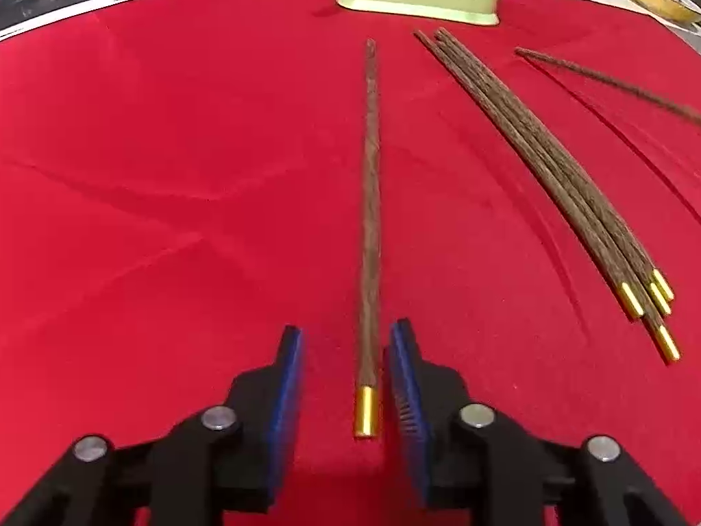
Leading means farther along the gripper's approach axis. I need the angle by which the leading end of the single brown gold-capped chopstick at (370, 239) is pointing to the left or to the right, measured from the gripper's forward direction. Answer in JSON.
{"direction": "right", "degrees": 4}
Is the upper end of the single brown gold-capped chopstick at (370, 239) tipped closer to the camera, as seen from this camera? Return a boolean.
false
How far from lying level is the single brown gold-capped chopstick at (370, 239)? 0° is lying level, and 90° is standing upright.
0 deg
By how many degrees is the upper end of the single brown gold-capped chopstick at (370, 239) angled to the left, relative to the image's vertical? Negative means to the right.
-1
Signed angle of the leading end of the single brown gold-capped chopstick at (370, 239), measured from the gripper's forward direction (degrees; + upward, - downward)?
36
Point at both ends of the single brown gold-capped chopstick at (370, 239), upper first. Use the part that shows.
(371, 39) and (365, 439)
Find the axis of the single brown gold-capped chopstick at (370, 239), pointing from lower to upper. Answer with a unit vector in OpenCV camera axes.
x=0.04, y=-0.82, z=0.57
